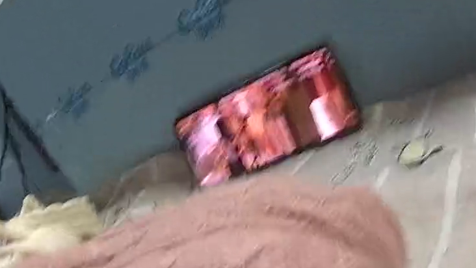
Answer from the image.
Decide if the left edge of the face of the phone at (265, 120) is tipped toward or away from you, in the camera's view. Away.
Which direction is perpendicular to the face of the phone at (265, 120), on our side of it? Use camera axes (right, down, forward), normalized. x=-0.42, y=0.07, z=-0.90
